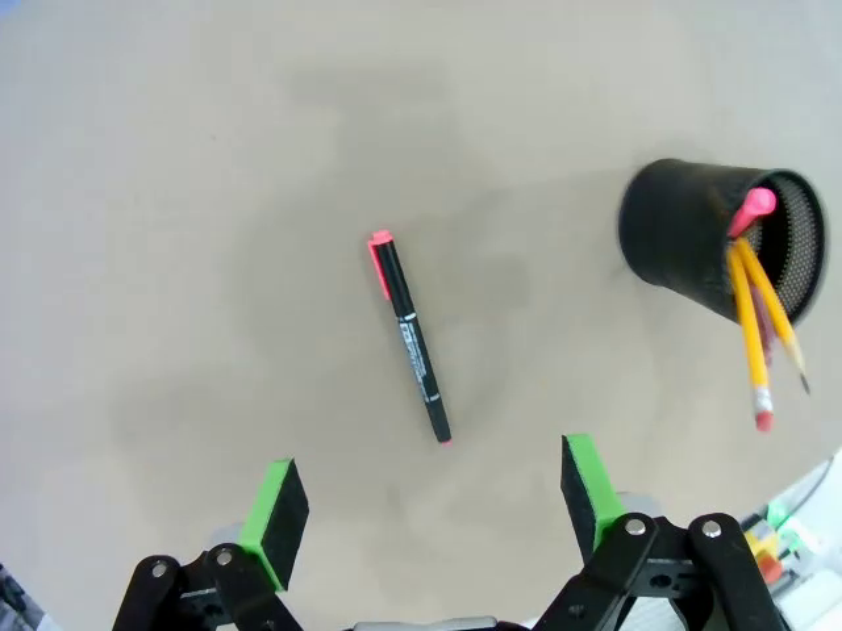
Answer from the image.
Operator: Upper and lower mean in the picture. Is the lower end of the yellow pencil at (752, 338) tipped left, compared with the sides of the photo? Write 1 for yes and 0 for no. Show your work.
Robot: Ends: lower (766, 430); upper (730, 247)
Result: 0
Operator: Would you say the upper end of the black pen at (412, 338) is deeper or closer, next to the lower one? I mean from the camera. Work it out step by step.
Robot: Ends: upper (377, 231); lower (447, 444)
Axis, lower to upper (right, down, forward): [-0.28, -0.91, -0.31]
Result: Closer.
